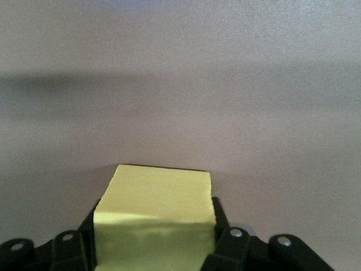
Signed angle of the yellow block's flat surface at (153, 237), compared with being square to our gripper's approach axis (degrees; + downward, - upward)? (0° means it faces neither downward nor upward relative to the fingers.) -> 4
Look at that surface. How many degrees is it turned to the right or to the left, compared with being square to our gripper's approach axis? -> Left by 2 deg
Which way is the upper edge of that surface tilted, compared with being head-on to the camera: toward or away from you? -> Toward
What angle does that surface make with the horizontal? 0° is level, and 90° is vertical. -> 5 deg
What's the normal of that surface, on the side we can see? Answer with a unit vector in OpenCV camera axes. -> x=0.00, y=0.26, z=-0.97
